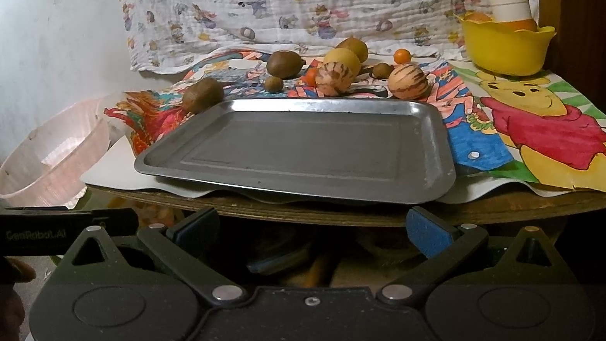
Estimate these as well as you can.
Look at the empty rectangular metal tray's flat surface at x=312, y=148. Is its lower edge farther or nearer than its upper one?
Nearer
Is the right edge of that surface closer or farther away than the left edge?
Closer
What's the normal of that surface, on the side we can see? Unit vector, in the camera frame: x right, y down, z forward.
(-0.12, -0.82, -0.55)
